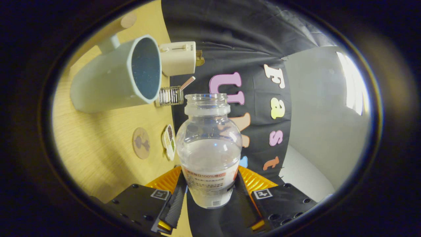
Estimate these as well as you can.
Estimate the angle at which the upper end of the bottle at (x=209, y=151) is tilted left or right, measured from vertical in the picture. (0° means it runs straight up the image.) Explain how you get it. Ends: upper (x=207, y=93); lower (x=212, y=208)
Result: 3° left
